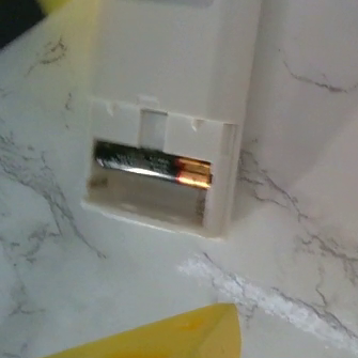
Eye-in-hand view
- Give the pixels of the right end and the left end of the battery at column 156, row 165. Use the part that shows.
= column 212, row 178 and column 93, row 150
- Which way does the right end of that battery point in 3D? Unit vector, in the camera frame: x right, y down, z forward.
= [0.83, 0.22, -0.51]
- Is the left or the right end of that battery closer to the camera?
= Right
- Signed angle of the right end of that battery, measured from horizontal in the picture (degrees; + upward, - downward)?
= -13
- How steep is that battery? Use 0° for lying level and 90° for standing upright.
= 1 degree
